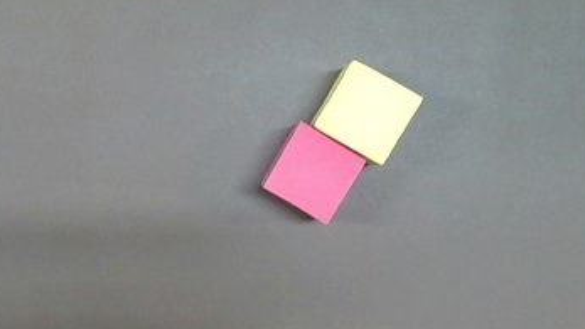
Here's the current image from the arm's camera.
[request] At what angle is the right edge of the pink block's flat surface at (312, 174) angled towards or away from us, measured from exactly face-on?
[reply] 10° away from us.
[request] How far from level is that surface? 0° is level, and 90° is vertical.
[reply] 5°.
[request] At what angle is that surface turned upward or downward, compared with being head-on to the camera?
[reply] 2° downward.
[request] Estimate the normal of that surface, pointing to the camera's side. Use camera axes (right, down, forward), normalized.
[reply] x=0.14, y=0.01, z=-0.99
